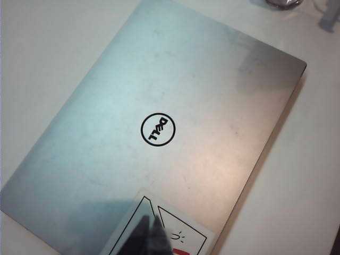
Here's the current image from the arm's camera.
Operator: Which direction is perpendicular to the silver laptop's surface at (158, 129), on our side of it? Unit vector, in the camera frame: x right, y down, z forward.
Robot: [-0.05, -0.26, -0.96]
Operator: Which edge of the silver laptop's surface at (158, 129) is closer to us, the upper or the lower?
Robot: Lower.
